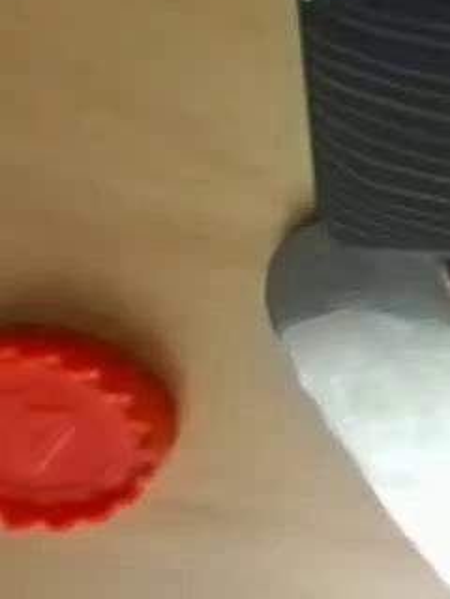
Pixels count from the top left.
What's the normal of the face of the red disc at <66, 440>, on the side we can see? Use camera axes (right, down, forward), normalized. (-0.39, 0.58, -0.72)
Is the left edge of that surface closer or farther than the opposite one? Farther.
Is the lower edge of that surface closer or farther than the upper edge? Farther.
